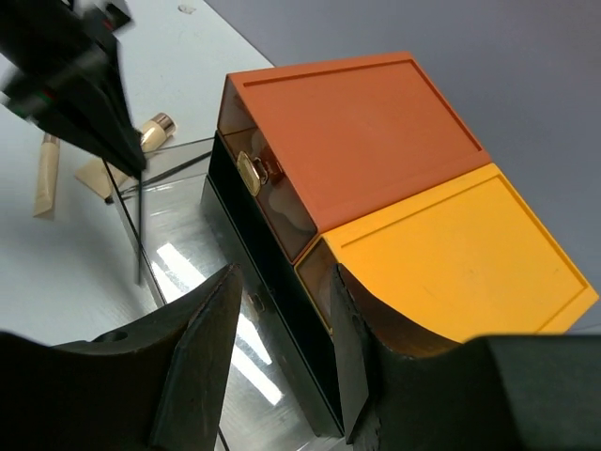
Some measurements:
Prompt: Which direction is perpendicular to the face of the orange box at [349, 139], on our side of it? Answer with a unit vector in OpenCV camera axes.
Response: x=0.31, y=-0.45, z=-0.83

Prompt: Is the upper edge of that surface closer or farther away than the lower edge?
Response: farther away

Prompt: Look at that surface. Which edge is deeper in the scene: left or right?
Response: right

